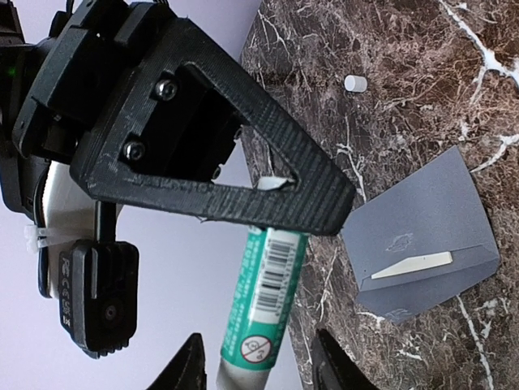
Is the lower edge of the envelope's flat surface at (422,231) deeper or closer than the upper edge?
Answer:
deeper
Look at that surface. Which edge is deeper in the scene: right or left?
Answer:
left
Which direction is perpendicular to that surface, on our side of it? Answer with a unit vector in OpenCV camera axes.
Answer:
[-0.92, 0.14, -0.37]
